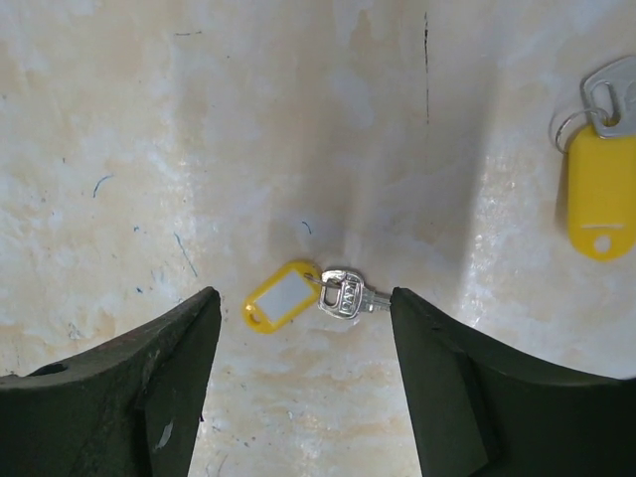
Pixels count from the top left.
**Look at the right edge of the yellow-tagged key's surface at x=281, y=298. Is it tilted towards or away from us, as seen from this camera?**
towards

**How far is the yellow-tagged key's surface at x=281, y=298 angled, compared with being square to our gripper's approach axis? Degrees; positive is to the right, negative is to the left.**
-16

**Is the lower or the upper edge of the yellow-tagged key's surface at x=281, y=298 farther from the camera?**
lower

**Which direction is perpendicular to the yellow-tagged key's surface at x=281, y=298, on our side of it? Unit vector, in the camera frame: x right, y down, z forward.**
[-0.23, 0.31, -0.92]

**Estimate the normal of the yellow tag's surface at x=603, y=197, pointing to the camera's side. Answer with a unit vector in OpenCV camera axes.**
[-0.23, 0.08, -0.97]

